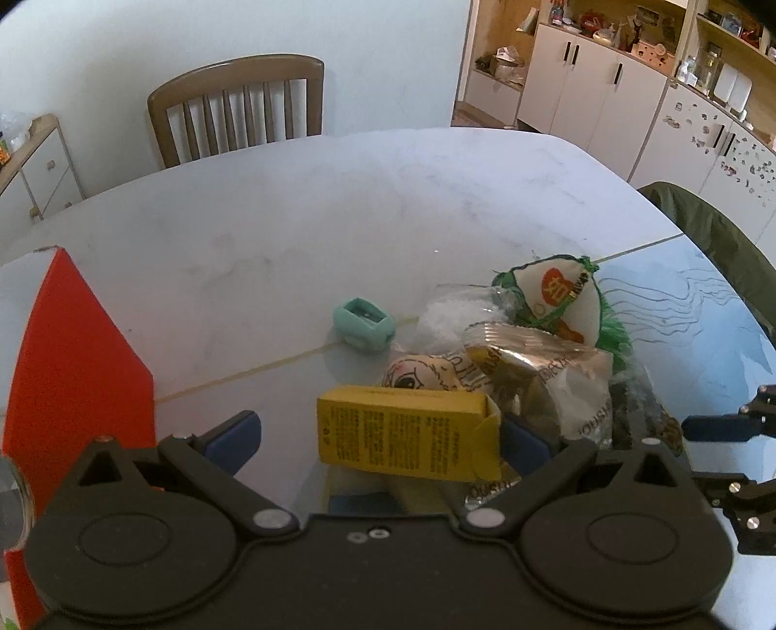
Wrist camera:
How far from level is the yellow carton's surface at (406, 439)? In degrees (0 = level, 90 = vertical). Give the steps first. Normal (right, down, forward): (-0.31, -0.01, -0.95)
Up: (0.09, -0.63, -0.77)
Result: 45 degrees
